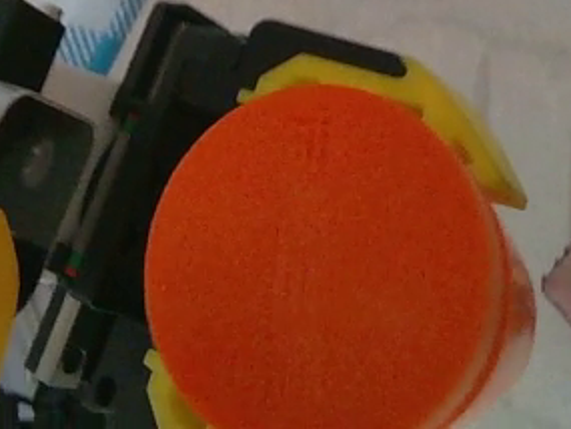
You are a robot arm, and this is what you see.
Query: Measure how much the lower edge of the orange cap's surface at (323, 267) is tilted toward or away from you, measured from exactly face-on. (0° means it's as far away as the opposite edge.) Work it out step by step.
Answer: Normal (right, down, forward): [-0.22, -0.16, -0.96]
Result: 6° toward me
